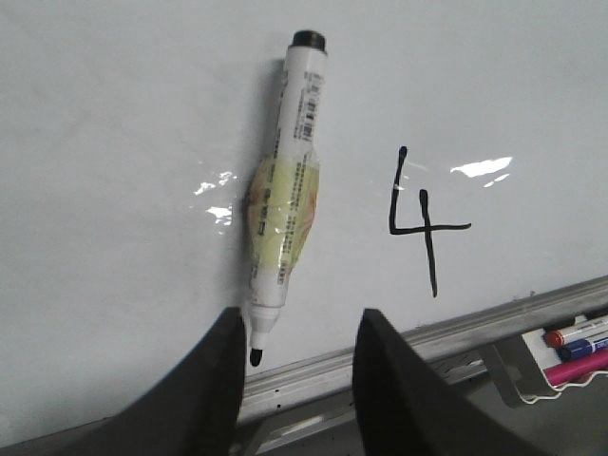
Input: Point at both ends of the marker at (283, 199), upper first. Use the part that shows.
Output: (311, 31) and (255, 365)
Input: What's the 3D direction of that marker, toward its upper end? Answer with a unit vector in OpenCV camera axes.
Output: x=0.17, y=-0.98, z=-0.12
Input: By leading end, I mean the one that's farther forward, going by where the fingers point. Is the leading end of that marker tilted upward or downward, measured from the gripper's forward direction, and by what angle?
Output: Up by 75°.
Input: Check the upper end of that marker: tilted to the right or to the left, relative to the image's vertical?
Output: Right.
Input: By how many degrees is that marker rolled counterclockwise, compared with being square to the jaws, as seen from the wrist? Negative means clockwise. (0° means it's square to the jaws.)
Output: -8
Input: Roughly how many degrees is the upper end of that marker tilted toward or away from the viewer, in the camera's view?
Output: Toward by 4°.
